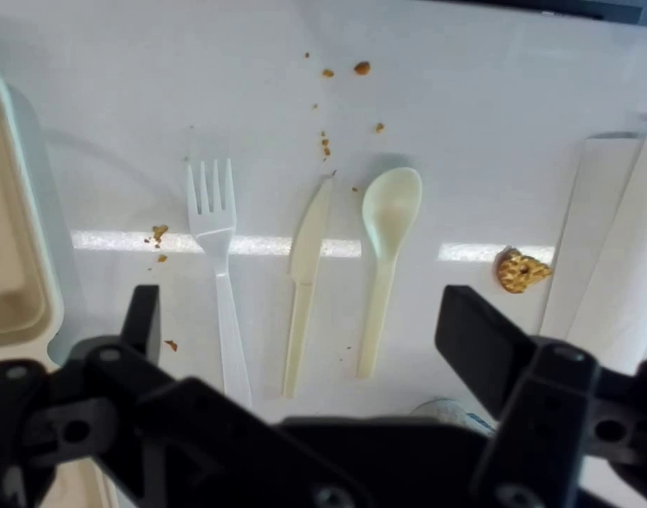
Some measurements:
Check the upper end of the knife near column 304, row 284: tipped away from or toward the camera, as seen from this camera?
Toward
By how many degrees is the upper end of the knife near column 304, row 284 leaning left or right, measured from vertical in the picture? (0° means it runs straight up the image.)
Right by 8°
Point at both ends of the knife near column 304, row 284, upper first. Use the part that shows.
column 320, row 173 and column 288, row 397
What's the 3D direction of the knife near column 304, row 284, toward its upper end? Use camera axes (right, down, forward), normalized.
(0.14, -0.93, -0.34)
